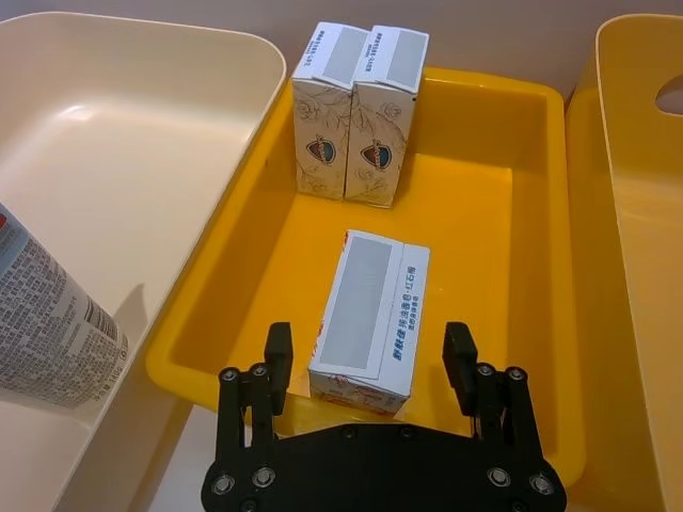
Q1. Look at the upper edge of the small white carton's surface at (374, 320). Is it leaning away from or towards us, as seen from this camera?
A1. Away.

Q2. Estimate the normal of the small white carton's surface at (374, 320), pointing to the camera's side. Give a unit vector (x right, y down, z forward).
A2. x=0.04, y=-0.52, z=-0.86

